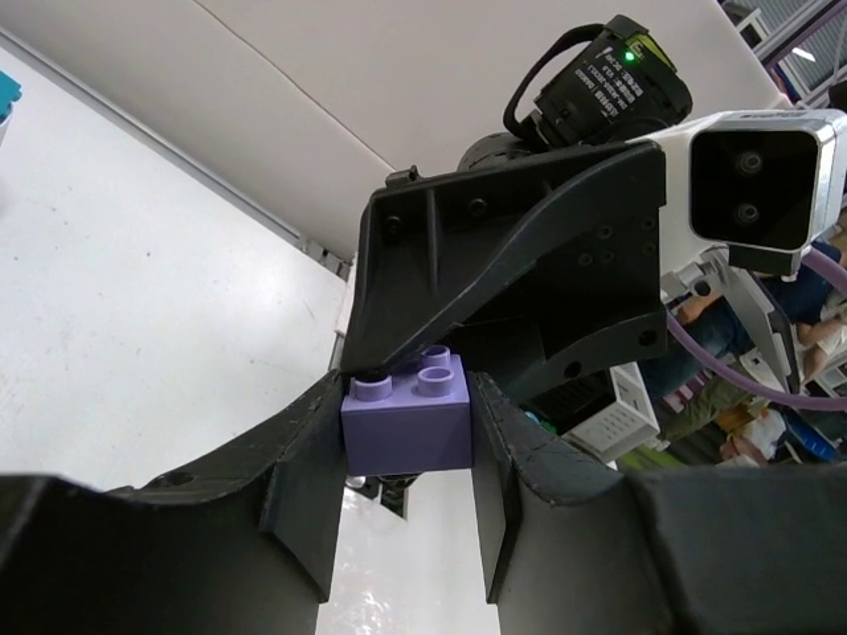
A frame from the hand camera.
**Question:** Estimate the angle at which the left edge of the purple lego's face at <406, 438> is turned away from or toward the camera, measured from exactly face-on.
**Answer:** 0 degrees

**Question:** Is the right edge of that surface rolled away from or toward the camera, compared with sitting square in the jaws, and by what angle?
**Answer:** 2 degrees away

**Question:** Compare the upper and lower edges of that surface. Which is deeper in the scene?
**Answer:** lower

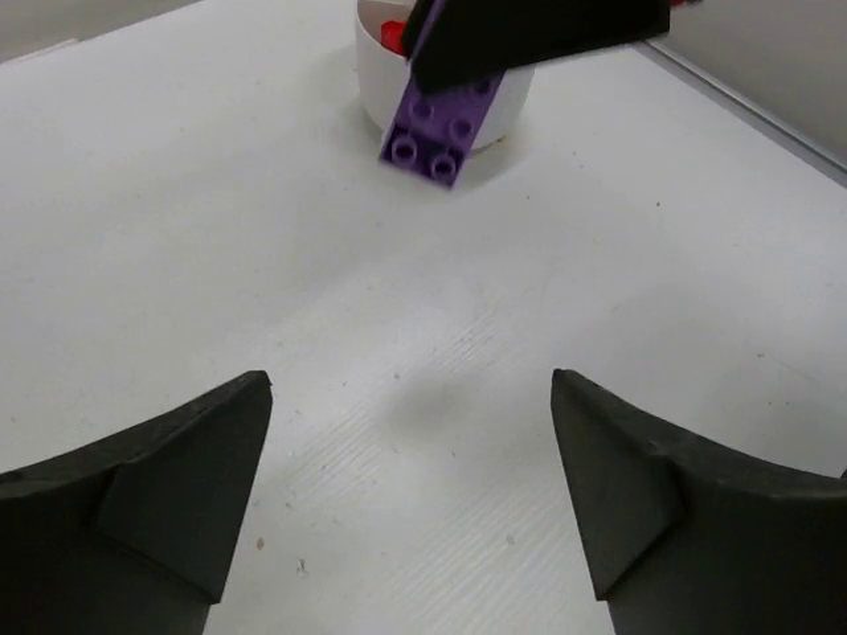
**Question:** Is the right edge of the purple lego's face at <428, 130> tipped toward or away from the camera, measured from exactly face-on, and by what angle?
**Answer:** 3 degrees toward

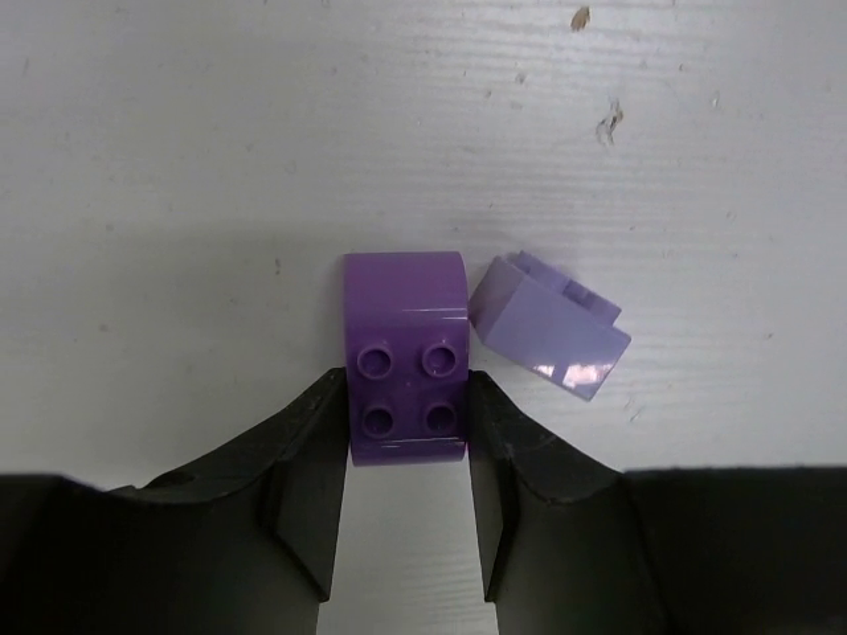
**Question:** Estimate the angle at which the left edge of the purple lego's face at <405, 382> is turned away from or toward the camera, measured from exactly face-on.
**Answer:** 2 degrees toward

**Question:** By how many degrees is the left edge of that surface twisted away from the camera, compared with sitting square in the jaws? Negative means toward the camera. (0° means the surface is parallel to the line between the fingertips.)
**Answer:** -4

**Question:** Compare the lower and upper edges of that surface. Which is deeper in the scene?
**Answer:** lower

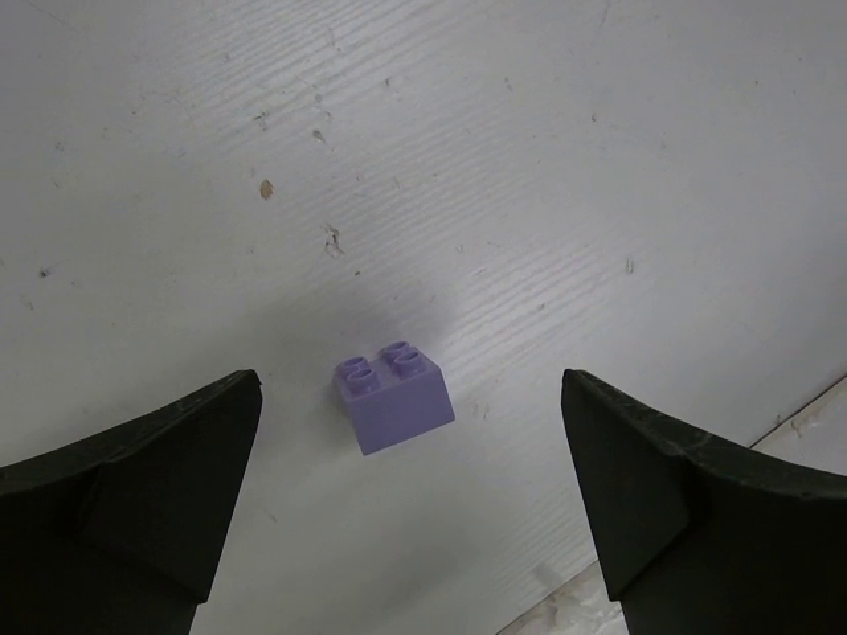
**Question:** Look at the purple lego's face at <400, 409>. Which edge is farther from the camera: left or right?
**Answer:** right

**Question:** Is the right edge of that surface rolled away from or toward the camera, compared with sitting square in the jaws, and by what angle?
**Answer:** 15 degrees away

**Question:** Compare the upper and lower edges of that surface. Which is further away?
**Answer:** lower

